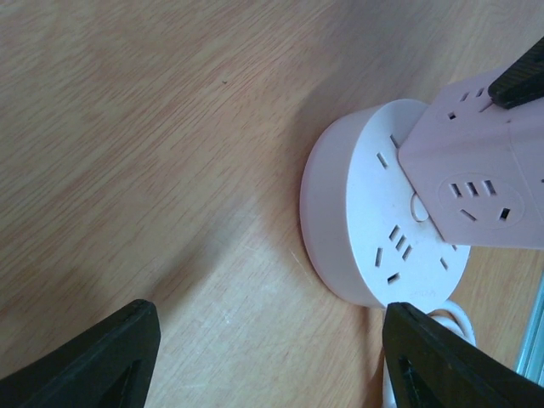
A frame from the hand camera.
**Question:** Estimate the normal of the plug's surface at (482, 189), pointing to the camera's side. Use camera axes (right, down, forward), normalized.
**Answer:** x=-0.58, y=0.70, z=-0.42

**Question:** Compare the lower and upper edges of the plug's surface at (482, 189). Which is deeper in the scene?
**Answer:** the lower edge

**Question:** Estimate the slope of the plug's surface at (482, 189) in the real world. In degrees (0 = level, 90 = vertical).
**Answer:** 89 degrees

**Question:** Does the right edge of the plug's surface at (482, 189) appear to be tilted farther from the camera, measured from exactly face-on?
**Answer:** no

